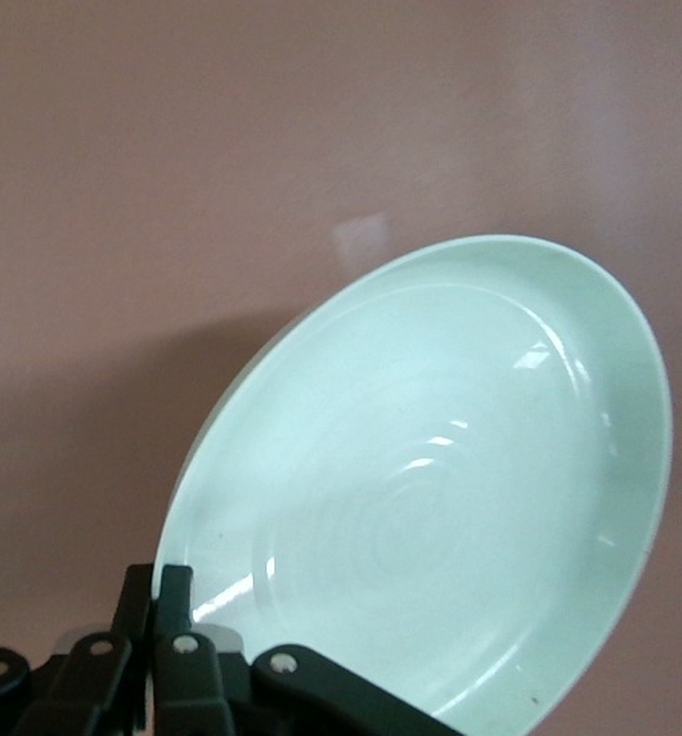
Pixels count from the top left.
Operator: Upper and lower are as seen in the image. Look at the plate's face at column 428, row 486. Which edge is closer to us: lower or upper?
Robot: The upper edge.
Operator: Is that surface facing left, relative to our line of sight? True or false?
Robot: False.
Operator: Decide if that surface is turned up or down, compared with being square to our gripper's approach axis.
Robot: Down.
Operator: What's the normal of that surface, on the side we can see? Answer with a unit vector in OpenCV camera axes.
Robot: (0.48, 0.29, -0.83)
